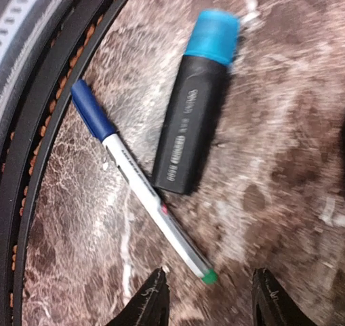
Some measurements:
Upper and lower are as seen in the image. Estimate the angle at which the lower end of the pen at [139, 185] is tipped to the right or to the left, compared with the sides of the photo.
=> To the right by 34°
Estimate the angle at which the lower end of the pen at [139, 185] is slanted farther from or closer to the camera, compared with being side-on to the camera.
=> Closer to the camera by 5°
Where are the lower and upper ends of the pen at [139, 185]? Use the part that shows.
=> [213, 282] and [76, 81]
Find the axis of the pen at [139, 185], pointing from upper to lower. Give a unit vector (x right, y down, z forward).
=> x=0.57, y=0.82, z=-0.07
